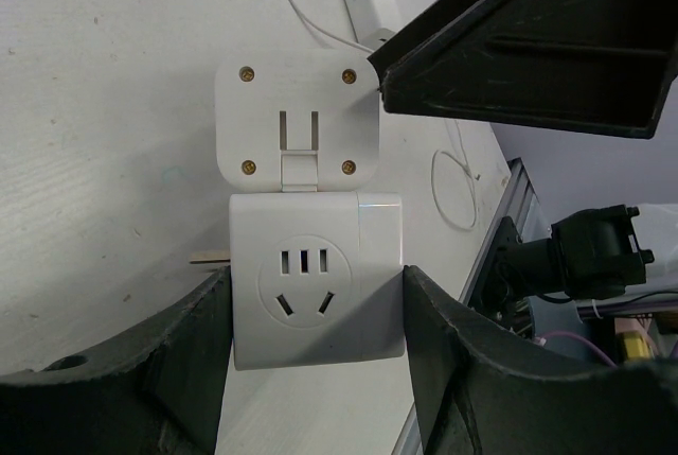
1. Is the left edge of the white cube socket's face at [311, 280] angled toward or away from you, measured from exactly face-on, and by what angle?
Toward by 5°
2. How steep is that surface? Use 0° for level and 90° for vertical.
43°
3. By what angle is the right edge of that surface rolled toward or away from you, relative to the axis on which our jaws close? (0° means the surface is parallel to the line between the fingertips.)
Away by 9°
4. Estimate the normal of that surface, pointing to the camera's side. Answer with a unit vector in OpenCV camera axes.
(0.15, 0.00, -0.99)
